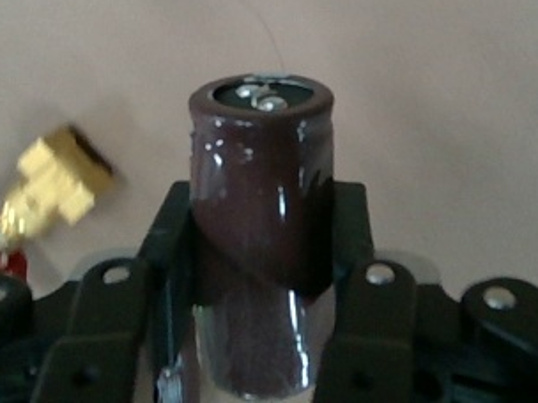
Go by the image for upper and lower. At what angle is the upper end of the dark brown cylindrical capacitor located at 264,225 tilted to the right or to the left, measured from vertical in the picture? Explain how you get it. Ends: upper 261,75; lower 267,397
Result: Left by 1 deg.
